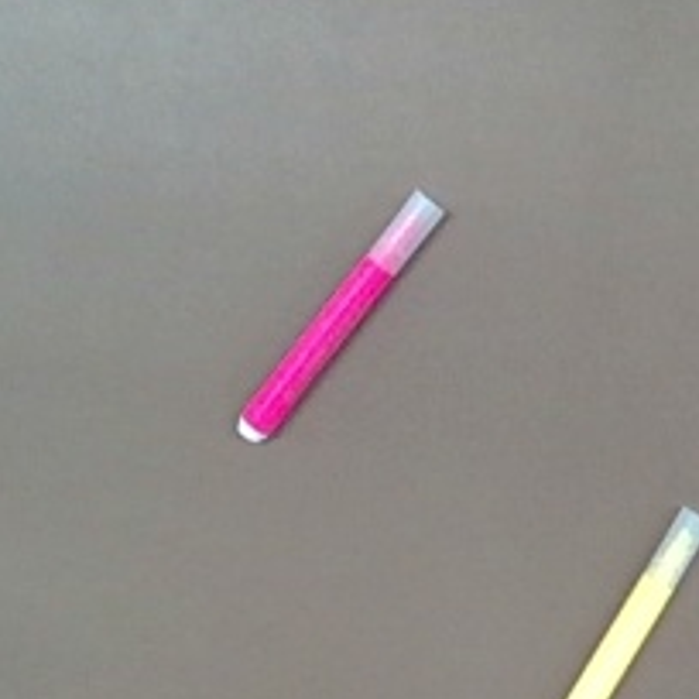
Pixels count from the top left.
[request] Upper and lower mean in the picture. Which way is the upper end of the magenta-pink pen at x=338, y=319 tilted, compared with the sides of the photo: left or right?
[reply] Right
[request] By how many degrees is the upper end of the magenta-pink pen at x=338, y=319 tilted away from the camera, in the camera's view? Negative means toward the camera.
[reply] -9
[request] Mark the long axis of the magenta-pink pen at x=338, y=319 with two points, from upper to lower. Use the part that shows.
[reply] x=432, y=201 and x=244, y=437
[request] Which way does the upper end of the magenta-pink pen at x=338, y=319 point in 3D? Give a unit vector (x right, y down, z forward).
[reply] (0.62, -0.77, -0.16)
